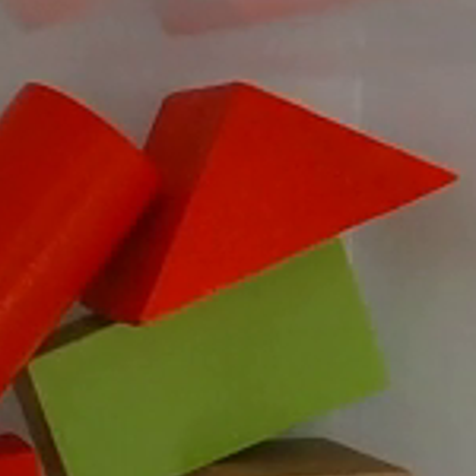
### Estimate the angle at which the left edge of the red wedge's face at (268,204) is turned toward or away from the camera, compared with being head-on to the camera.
toward the camera by 27°

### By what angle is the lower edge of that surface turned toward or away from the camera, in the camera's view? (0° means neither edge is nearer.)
away from the camera by 3°

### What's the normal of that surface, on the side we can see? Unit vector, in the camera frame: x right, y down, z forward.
x=0.44, y=0.07, z=-0.89

